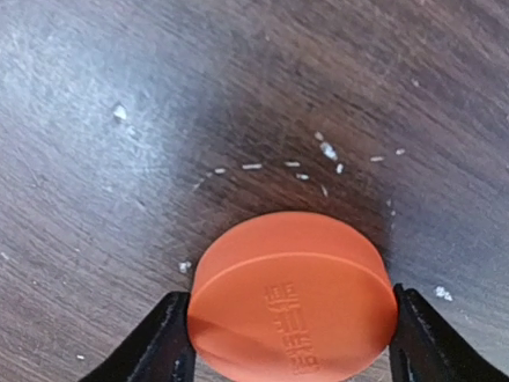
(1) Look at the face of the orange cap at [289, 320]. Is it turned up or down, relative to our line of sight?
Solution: Down
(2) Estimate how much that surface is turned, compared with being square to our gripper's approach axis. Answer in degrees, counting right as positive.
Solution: 3
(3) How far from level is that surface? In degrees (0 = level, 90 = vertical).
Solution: 9°
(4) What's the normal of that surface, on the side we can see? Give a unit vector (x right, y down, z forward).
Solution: [-0.04, 0.33, -0.94]
